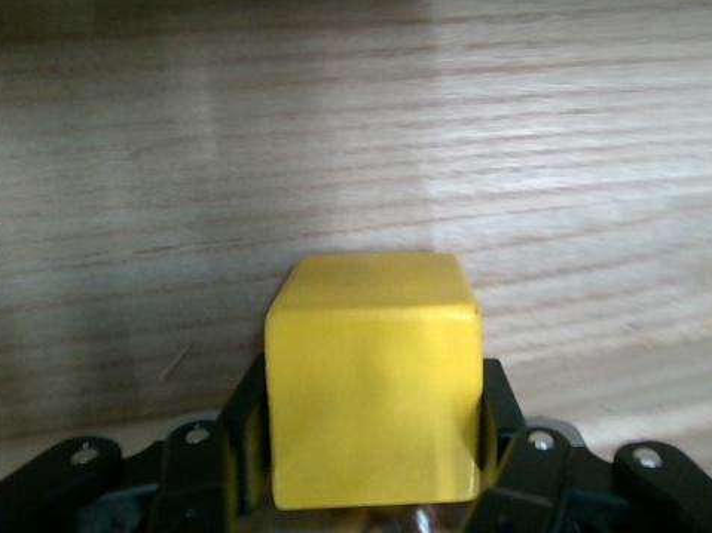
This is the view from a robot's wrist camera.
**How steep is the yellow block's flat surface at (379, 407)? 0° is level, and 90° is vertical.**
5 degrees

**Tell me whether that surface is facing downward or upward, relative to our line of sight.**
Down

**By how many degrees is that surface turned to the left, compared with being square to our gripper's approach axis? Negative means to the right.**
-4

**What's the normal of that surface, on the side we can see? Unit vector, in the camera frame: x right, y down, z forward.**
(-0.02, 0.21, -0.98)

